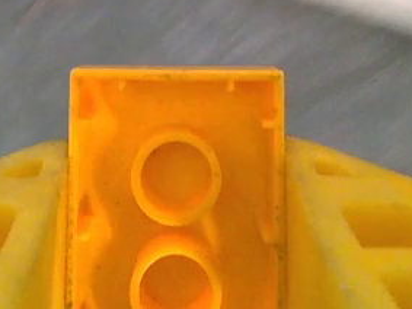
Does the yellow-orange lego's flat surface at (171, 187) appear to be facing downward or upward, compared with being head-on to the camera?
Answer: Down.
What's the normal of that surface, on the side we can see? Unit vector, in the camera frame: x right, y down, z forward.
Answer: x=0.05, y=0.18, z=-0.98
